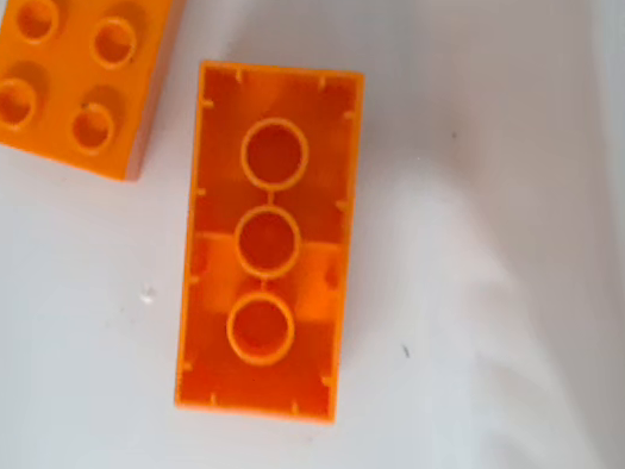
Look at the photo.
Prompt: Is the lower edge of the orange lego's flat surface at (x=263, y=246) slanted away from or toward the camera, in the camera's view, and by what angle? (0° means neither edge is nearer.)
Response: away from the camera by 2°

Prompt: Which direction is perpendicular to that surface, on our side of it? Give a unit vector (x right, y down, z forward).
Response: x=0.01, y=0.02, z=-1.00

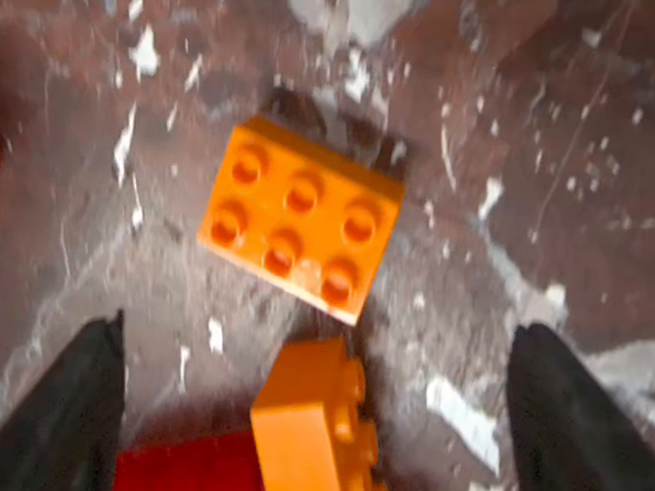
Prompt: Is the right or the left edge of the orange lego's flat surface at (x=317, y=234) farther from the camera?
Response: the left edge

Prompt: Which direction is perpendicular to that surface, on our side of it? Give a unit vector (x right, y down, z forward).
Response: x=-0.16, y=0.30, z=-0.94

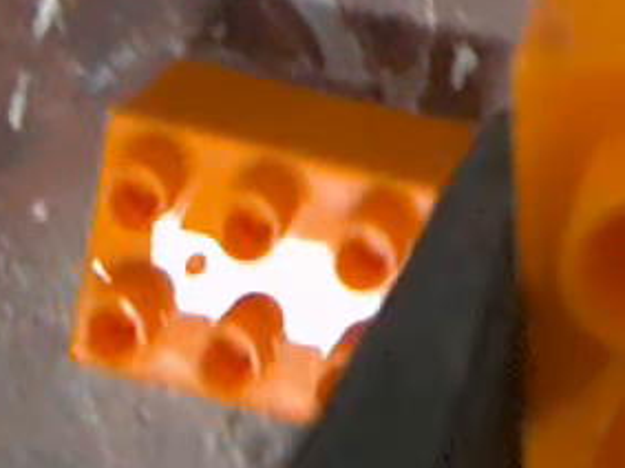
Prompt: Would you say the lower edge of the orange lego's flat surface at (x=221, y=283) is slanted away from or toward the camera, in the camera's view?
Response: away from the camera

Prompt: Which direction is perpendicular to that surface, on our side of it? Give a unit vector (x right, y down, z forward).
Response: x=-0.37, y=0.37, z=-0.85

